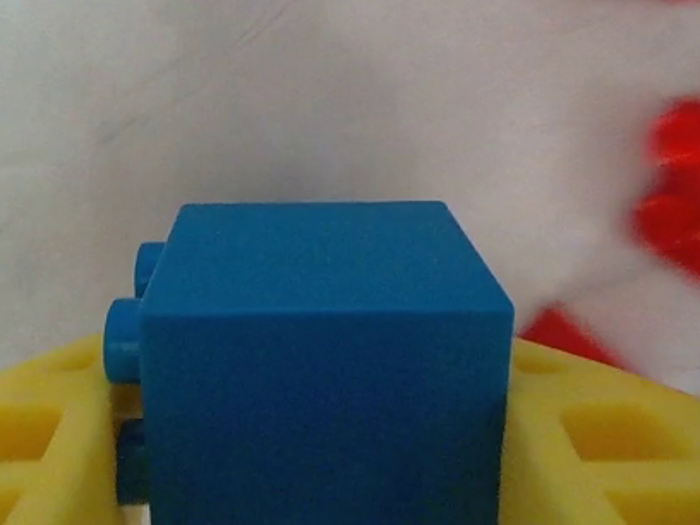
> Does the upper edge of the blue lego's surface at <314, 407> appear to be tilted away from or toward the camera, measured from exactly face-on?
Toward.
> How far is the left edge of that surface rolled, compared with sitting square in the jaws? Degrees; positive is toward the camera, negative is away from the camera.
3
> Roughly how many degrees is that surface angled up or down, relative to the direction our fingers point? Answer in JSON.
{"direction": "up", "degrees": 16}
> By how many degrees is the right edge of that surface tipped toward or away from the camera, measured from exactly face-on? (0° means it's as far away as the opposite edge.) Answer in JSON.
{"direction": "away", "degrees": 5}
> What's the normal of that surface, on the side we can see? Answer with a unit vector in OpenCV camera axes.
[0.12, 0.38, -0.92]
